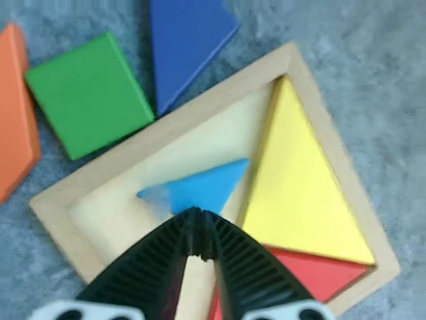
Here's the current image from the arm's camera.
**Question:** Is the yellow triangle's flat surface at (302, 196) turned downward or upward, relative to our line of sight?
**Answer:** downward

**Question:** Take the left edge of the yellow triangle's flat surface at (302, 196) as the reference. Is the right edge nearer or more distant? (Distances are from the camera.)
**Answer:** more distant

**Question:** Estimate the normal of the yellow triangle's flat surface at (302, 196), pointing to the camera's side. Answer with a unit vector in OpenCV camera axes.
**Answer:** [0.16, 0.14, -0.98]

